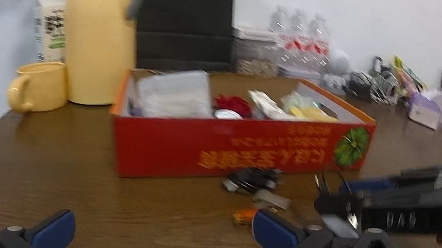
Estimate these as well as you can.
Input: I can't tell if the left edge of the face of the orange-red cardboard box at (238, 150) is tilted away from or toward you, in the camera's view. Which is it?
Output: Toward me
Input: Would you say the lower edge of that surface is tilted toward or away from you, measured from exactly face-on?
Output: Away from me
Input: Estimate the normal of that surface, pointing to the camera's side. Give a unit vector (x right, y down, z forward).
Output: x=0.23, y=0.42, z=-0.88
